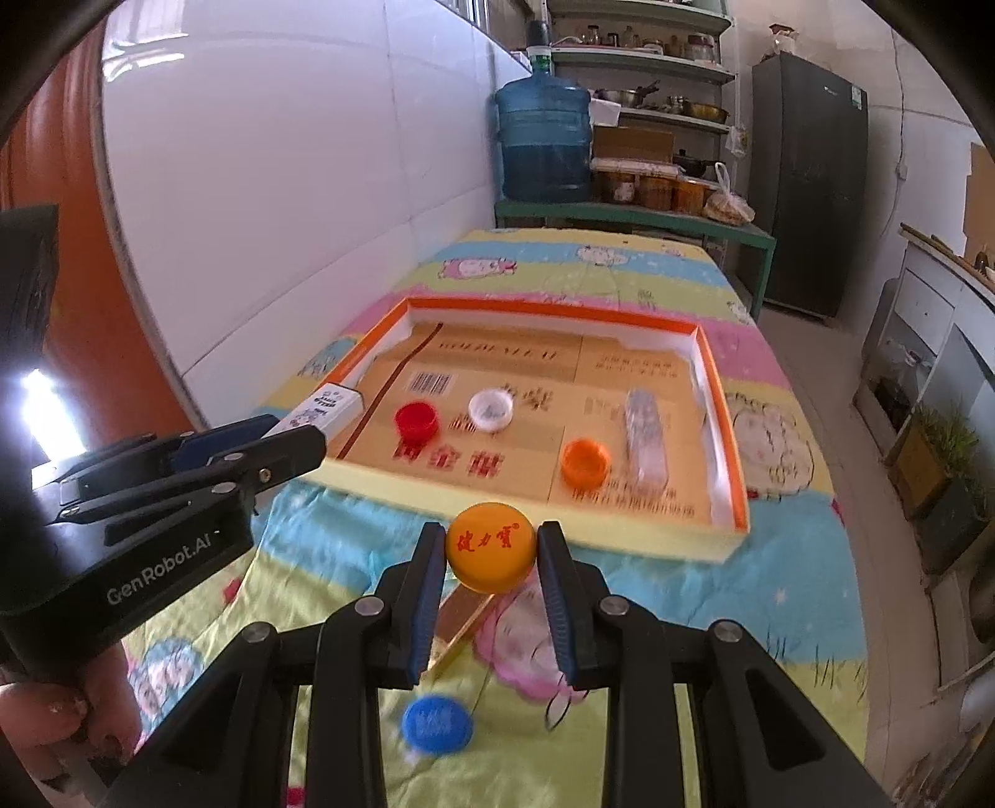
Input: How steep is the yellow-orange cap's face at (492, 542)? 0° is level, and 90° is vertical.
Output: 11 degrees
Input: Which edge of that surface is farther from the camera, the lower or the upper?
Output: the upper edge
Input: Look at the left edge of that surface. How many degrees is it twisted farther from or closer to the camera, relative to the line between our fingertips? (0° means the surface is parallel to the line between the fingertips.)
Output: 2 degrees farther from the camera
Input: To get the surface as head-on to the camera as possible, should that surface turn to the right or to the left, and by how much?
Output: turn it 2 degrees to the right
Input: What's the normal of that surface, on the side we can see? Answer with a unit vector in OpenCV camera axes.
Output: [-0.02, -0.64, -0.77]
